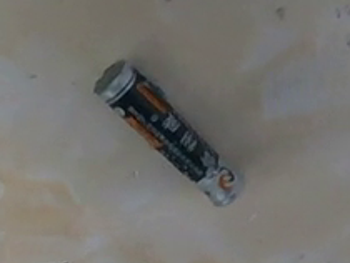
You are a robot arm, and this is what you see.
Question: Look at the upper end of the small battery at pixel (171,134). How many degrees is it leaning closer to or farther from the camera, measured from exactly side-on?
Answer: Closer to the camera by 28 deg.

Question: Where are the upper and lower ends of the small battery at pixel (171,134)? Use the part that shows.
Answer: (106,69) and (234,199)

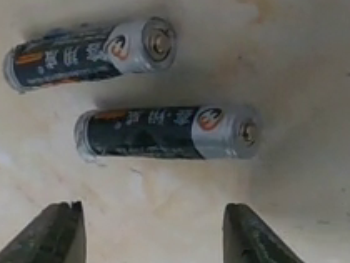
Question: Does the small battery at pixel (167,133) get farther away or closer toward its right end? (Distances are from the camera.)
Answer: Closer.

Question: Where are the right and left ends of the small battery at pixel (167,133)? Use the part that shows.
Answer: (259,133) and (75,133)

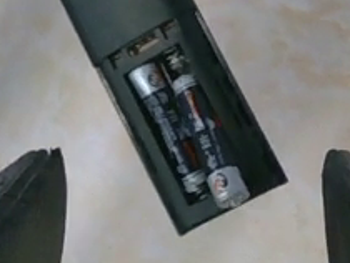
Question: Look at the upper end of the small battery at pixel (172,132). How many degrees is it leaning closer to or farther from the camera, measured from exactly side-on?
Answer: Farther from the camera by 7 deg.

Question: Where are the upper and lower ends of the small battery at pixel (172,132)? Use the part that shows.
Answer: (142,65) and (203,199)

